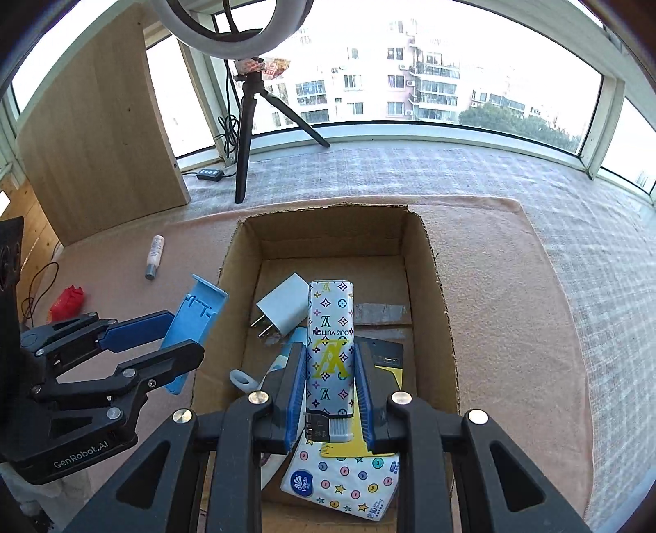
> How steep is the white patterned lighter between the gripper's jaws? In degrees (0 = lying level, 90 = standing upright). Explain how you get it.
Ends: lower x=331, y=443; upper x=329, y=279
Axis, upper to lower (right, down, forward): [0.01, 0.91, -0.40]
Up: [-0.11, -0.59, -0.80]
Result: 12 deg
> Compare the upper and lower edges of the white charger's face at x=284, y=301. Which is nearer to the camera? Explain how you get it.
Normal (right, down, forward): [-0.07, -0.60, -0.80]
Result: lower
